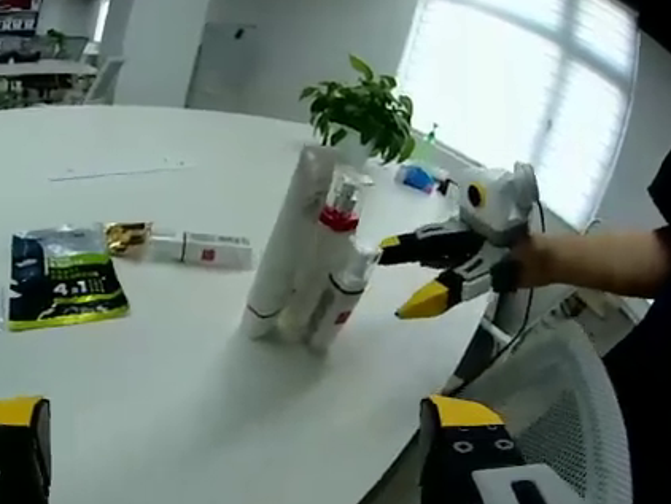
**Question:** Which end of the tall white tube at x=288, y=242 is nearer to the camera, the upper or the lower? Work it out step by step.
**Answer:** Ends: lower x=250, y=337; upper x=324, y=146
Axis, upper to lower (right, down, forward): (-0.39, 0.81, 0.43)
Result: Upper

